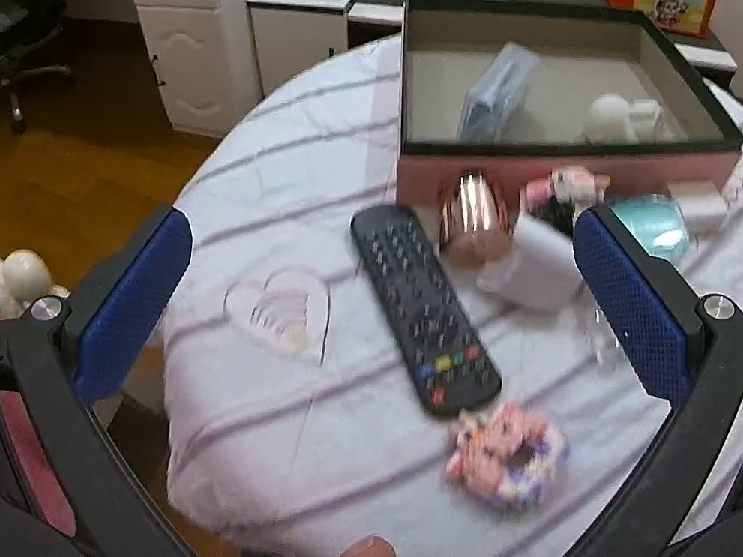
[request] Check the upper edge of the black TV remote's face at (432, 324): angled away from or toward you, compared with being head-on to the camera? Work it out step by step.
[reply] Normal (right, down, forward): x=0.00, y=-0.49, z=-0.87
Result: Away from me.
